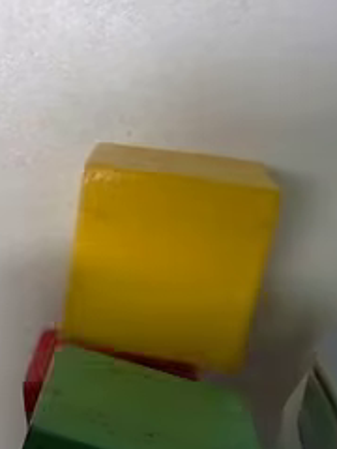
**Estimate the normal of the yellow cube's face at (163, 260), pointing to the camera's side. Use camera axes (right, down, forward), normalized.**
[0.01, 0.16, -0.99]

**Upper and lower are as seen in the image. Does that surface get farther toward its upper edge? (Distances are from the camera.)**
no

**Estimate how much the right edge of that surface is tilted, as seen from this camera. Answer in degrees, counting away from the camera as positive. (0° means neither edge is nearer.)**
1

